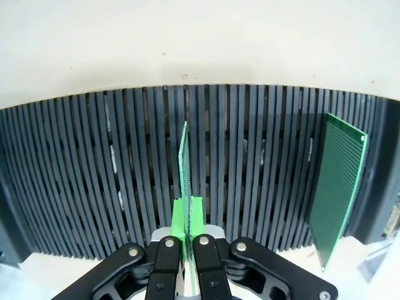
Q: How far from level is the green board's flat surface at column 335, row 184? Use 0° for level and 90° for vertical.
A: 75 deg
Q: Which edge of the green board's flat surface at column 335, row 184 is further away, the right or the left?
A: The left edge
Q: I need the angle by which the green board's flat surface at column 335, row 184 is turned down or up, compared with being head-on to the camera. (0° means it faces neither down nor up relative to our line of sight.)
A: Up by 4 deg
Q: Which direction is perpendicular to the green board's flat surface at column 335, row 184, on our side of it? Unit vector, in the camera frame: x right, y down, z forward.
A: [-0.98, -0.04, 0.18]
